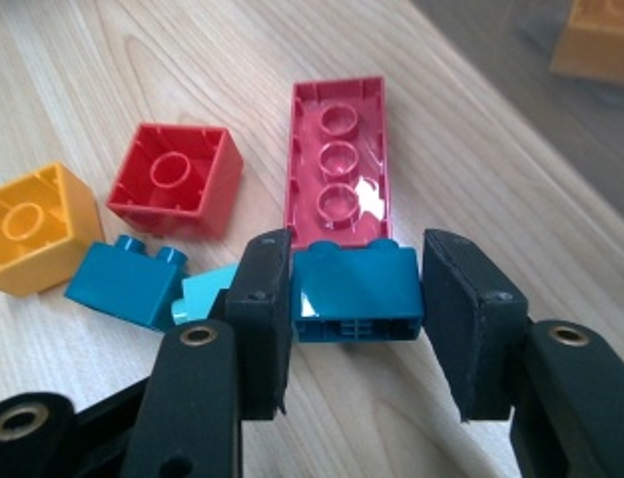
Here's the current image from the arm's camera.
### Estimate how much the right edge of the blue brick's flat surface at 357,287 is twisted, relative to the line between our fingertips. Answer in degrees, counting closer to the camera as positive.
2

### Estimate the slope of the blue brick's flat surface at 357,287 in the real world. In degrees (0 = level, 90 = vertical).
8°

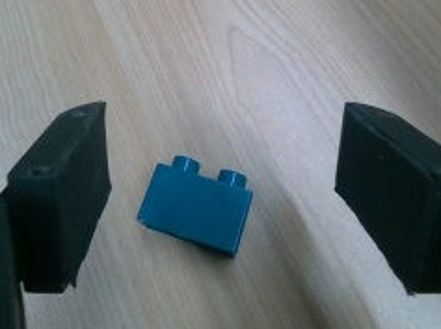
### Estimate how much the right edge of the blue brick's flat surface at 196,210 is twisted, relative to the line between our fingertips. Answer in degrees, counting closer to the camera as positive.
5

